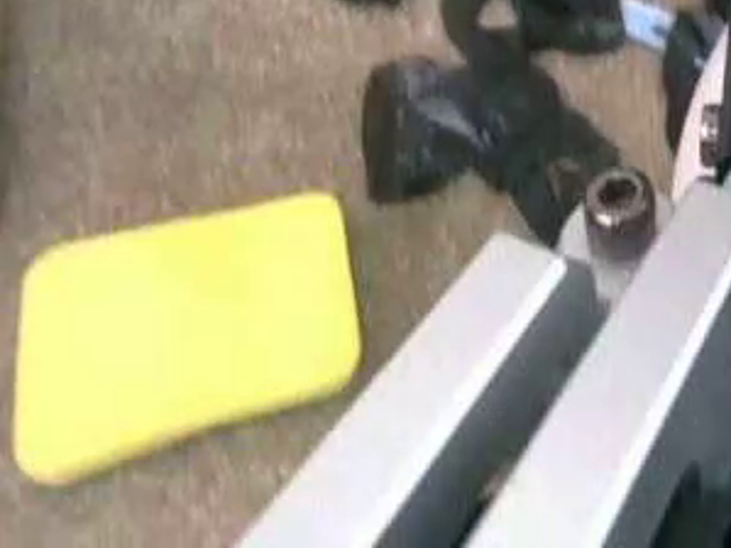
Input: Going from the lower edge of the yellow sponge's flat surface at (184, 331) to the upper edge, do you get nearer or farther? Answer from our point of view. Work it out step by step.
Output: Normal (right, down, forward): (0.00, -0.36, -0.93)
Result: Farther
